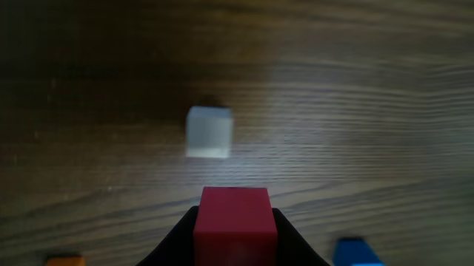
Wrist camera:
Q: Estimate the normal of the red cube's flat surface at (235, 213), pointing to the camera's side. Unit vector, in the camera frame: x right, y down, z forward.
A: [0.04, -0.94, -0.34]
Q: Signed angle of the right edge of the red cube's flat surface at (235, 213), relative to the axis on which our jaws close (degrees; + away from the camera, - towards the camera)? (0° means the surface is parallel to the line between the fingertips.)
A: 2
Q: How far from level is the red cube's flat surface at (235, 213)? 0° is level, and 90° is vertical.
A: 87 deg
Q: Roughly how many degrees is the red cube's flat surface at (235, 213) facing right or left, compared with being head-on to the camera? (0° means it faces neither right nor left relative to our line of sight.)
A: right by 3 deg
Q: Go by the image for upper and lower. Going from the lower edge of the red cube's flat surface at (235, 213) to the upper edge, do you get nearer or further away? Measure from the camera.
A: further away
